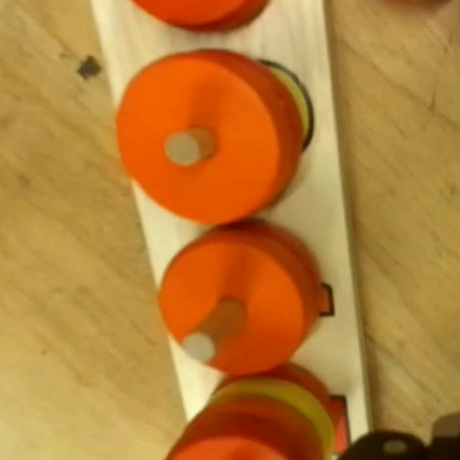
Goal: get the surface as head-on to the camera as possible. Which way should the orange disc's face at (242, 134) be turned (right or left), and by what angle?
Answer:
turn it right by 16 deg
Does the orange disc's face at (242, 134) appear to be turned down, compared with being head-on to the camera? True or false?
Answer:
true
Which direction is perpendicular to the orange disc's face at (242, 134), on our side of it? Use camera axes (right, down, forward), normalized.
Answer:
(-0.28, 0.28, -0.92)
